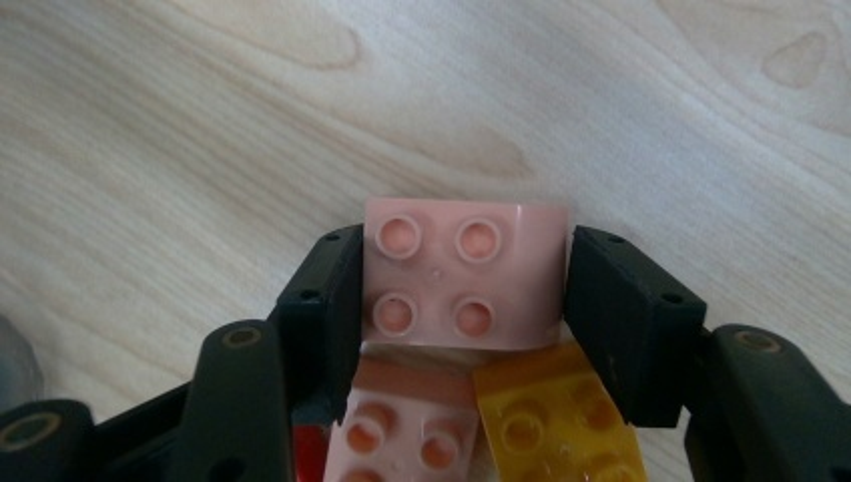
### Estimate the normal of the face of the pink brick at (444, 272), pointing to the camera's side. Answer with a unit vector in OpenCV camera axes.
(-0.09, 0.08, -0.99)

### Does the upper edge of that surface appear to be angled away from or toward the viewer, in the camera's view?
Toward.

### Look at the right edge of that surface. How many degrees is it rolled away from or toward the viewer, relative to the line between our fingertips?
Toward by 6 deg.

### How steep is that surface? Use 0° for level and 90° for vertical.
3 deg.

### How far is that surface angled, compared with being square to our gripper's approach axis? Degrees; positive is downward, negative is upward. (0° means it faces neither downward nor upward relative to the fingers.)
-13

